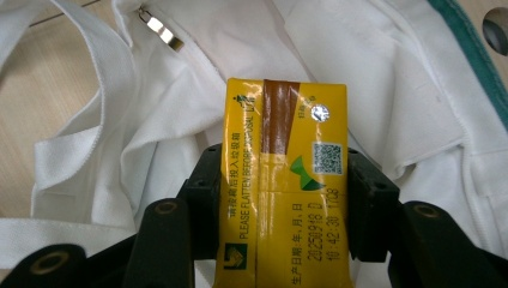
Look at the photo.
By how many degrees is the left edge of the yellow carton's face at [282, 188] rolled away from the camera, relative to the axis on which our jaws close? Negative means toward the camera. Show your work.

Normal (right, down, forward): x=-0.02, y=-0.17, z=-0.98
Line between the fingertips: x=1.00, y=0.01, z=0.01
Result: 1

